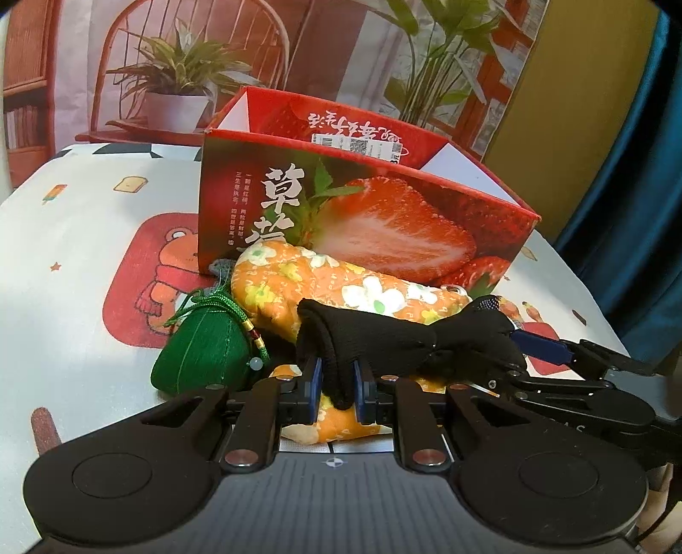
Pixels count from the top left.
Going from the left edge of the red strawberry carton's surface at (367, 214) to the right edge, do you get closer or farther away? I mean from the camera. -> farther away
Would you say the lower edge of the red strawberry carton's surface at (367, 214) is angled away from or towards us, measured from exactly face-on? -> away
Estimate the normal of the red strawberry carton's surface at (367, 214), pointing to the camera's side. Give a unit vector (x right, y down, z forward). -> (0.14, 0.66, -0.74)
